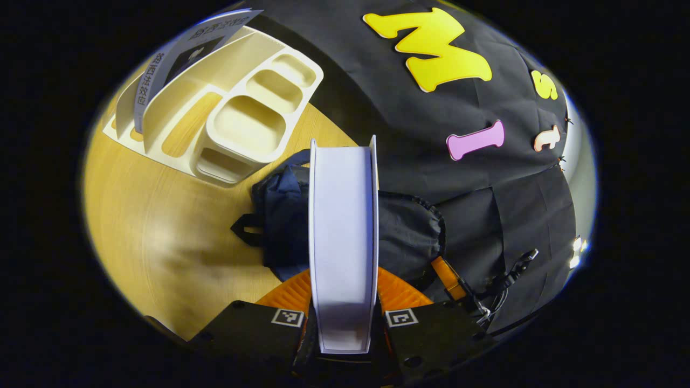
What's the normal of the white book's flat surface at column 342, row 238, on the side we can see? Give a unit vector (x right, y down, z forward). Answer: [0.01, -0.17, -0.99]
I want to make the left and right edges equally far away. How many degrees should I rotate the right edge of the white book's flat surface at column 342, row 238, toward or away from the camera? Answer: 0 deg.
